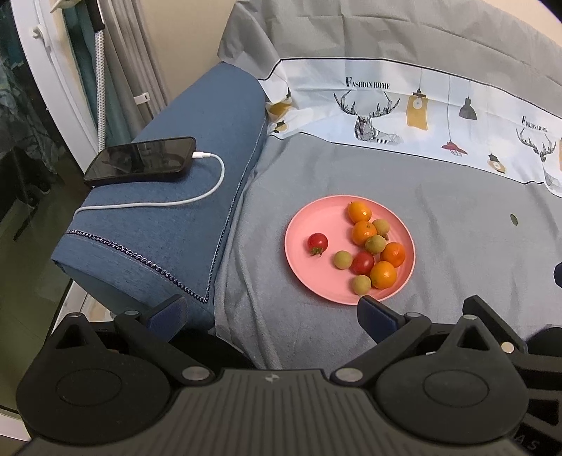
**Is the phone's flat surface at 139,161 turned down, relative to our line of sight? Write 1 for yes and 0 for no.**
0

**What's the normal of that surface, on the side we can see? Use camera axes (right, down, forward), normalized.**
x=0.04, y=-0.59, z=-0.81

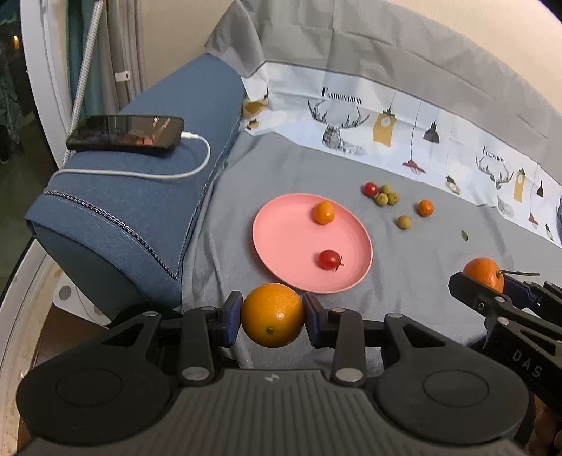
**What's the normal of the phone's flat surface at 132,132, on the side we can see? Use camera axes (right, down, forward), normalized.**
x=0.27, y=-0.59, z=-0.76

